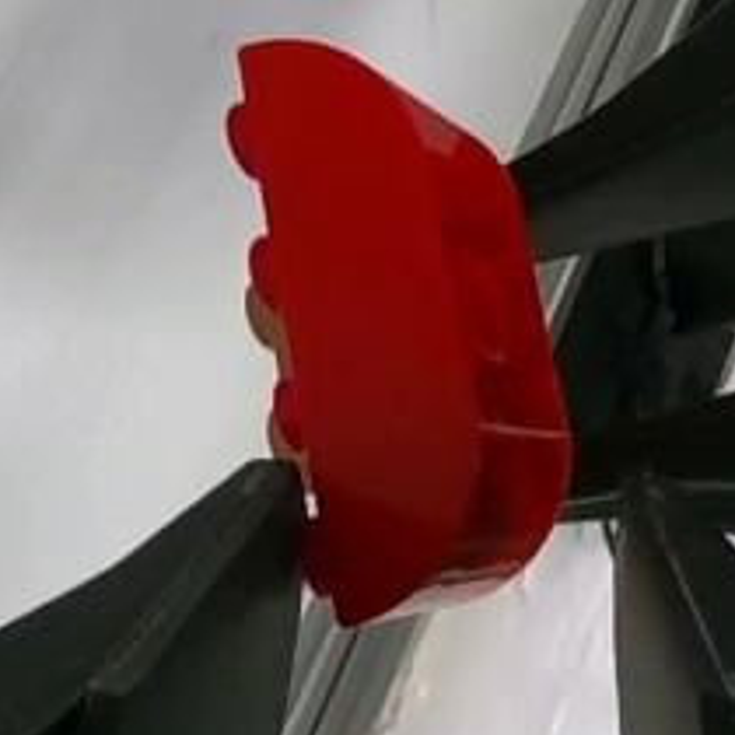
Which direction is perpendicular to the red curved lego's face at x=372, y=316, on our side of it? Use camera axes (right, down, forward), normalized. (-0.34, -0.10, -0.94)
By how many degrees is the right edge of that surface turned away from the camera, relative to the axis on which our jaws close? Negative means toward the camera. -14
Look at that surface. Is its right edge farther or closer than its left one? closer
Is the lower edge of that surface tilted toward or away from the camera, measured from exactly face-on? toward the camera
